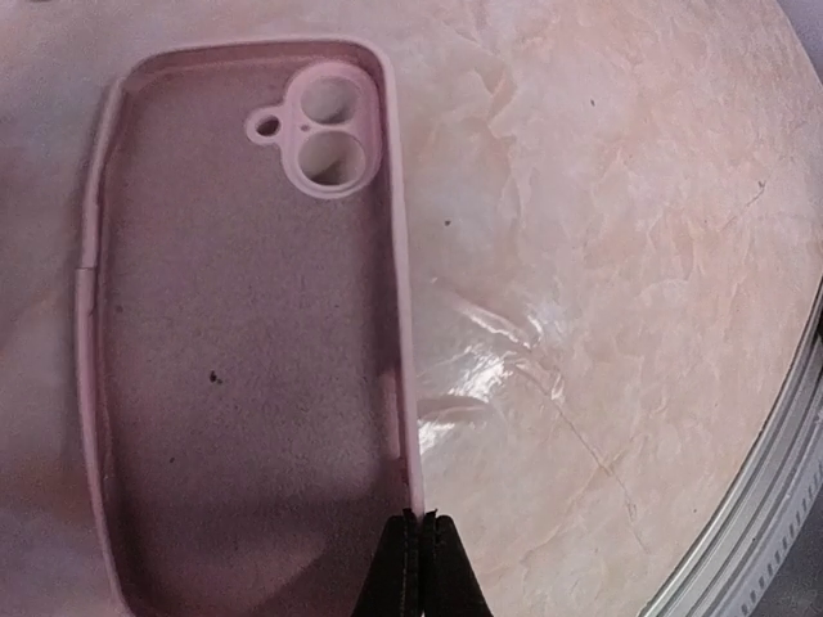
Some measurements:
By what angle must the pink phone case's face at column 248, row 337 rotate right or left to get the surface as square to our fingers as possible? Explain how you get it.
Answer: Normal (right, down, forward): x=0.28, y=-0.02, z=-0.96
Fingers: x=0.00, y=-0.44, z=0.90
Result: Turn it left by 19 deg.
